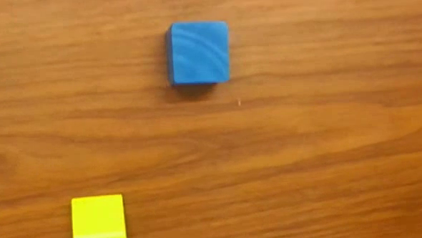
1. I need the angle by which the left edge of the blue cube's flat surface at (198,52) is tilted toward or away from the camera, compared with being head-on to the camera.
10 degrees toward.
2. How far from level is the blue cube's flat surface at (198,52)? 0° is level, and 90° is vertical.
5 degrees.
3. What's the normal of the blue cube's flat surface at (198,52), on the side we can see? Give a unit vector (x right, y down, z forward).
x=0.19, y=0.10, z=-0.98
